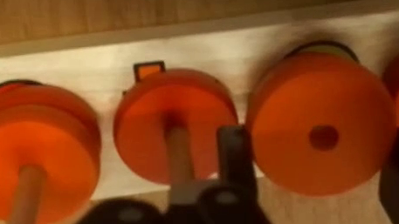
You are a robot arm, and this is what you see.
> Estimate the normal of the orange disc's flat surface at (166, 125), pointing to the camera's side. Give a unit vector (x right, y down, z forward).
x=0.06, y=0.50, z=-0.87
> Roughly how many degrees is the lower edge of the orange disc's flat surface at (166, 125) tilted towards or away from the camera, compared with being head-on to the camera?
31° away from the camera.
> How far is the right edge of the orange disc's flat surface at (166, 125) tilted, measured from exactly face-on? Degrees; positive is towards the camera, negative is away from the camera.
-1
